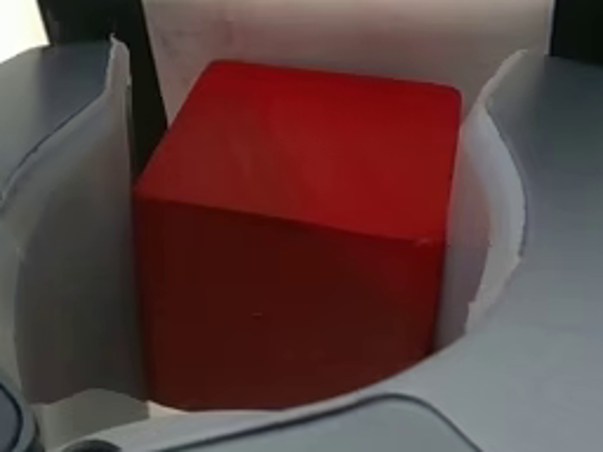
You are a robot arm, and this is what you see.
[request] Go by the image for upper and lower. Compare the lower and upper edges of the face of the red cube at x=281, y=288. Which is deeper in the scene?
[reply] Lower.
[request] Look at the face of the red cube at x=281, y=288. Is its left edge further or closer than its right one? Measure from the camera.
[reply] Further.
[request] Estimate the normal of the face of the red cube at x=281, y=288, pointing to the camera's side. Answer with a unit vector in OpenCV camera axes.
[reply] [-0.15, 0.50, -0.85]
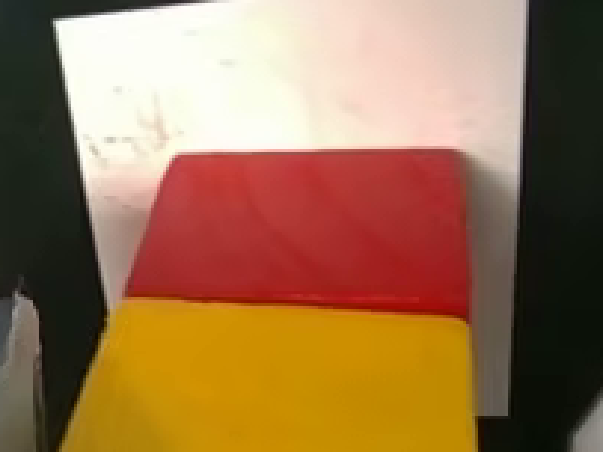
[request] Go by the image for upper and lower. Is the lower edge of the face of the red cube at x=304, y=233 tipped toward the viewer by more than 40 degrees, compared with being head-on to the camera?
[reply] Yes.
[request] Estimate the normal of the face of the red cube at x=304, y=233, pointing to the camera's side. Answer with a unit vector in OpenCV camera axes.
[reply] [0.00, -0.87, -0.49]
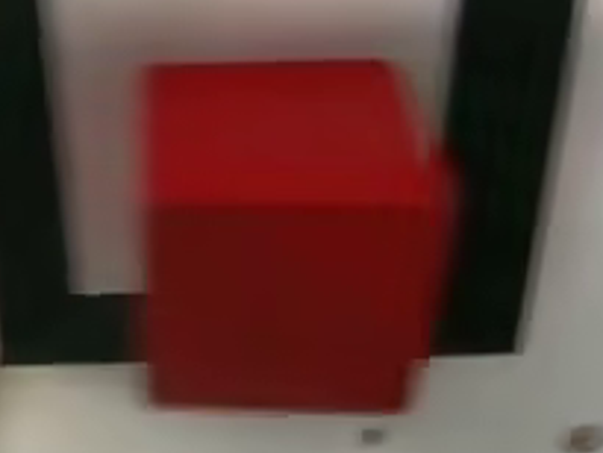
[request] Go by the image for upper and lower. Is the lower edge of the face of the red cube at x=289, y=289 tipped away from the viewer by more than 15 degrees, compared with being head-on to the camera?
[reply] Yes.
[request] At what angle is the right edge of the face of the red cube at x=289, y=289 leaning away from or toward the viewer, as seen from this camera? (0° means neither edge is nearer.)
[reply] 7 degrees away.
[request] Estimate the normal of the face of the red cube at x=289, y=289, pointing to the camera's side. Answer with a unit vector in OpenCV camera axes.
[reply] [0.11, 0.60, -0.80]
